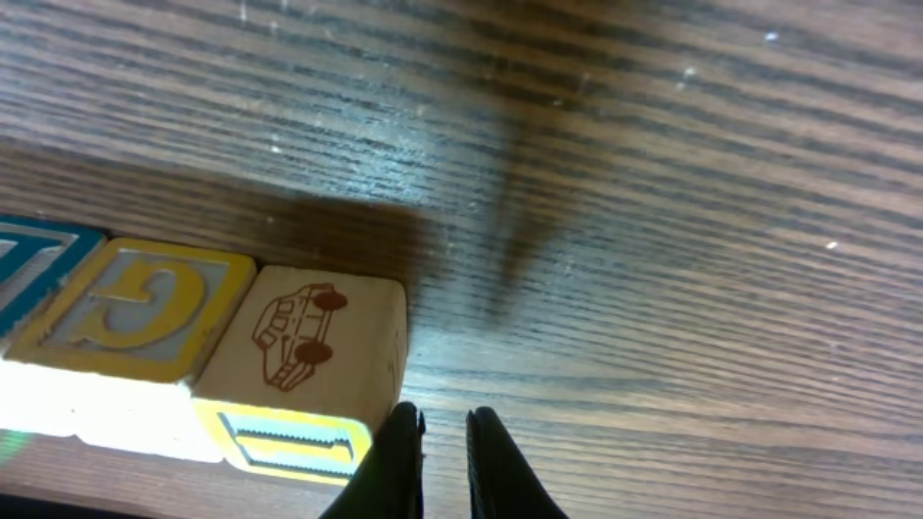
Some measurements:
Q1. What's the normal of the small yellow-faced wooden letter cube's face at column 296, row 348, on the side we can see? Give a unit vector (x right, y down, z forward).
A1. [0.06, -0.64, -0.76]

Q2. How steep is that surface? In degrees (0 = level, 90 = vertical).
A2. 84°

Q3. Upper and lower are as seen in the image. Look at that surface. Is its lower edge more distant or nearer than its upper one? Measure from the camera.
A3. nearer

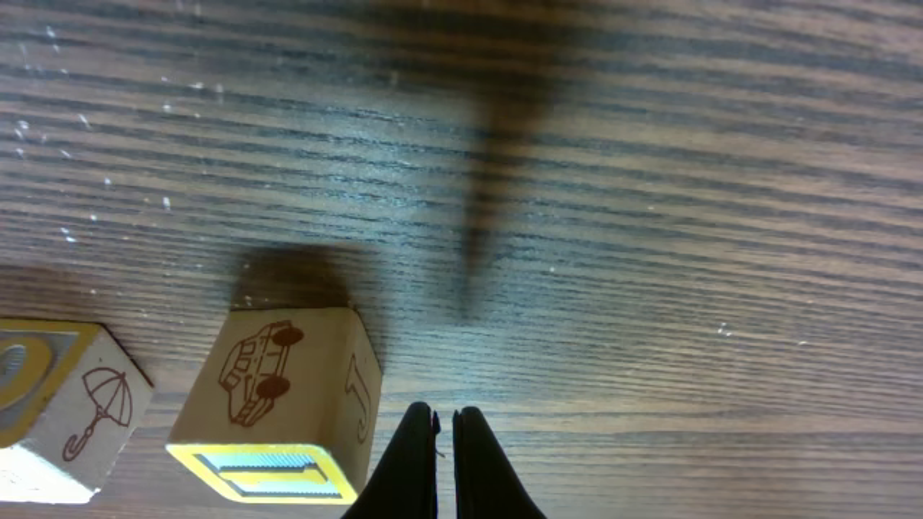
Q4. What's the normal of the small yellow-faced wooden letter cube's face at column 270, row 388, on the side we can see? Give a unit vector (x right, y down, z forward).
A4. [-0.10, -0.65, -0.75]

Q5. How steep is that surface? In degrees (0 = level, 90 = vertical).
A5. 85°

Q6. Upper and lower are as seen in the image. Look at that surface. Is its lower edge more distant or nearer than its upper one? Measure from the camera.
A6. nearer

